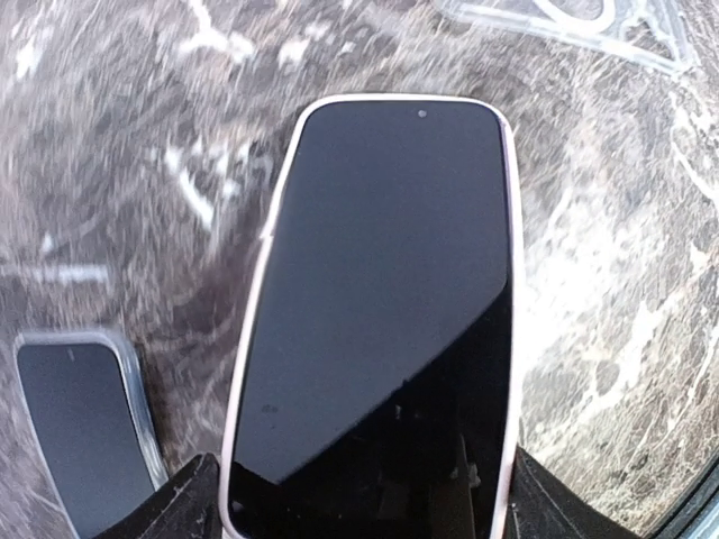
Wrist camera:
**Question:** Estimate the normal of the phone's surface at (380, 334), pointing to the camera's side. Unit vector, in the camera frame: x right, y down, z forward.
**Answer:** x=-0.10, y=-0.38, z=-0.92

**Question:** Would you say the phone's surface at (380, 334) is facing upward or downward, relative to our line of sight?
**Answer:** Upward

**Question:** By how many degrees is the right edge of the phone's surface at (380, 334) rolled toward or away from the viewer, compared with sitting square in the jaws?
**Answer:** Toward the viewer by 6°

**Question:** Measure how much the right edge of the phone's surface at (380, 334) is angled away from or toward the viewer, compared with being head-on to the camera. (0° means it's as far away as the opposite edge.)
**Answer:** Toward the viewer by 3°

